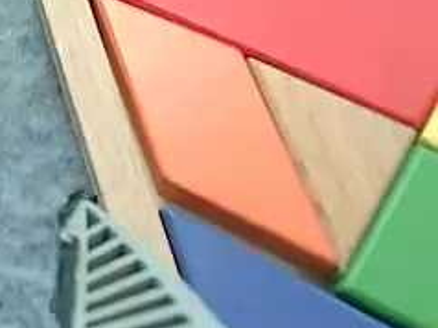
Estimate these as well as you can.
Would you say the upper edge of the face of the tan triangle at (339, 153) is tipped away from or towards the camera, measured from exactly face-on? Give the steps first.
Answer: Normal (right, down, forward): [0.18, -0.39, -0.90]
Result: Away
